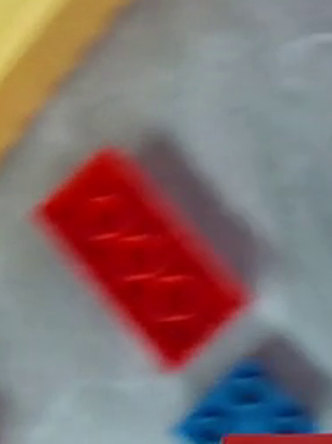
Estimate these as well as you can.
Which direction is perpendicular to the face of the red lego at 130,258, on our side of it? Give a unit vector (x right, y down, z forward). [-0.14, -0.16, -0.98]
